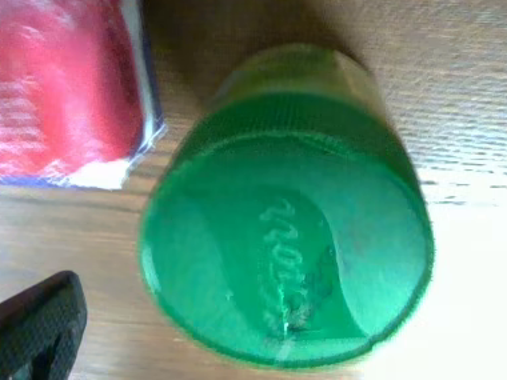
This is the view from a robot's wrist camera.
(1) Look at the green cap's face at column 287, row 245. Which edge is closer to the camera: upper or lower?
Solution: the upper edge
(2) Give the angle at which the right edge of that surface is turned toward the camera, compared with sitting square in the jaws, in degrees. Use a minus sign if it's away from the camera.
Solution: 1
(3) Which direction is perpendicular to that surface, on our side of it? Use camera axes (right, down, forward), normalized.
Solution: [-0.11, 0.38, -0.92]
